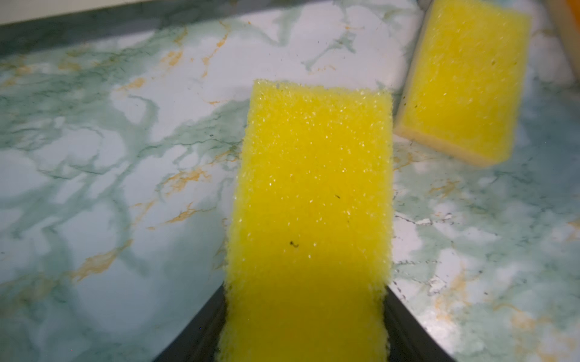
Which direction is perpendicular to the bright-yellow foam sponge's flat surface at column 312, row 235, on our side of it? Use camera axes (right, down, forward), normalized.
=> [-0.05, -0.16, -0.99]
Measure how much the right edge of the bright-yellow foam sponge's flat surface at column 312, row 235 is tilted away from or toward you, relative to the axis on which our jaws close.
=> 0 deg
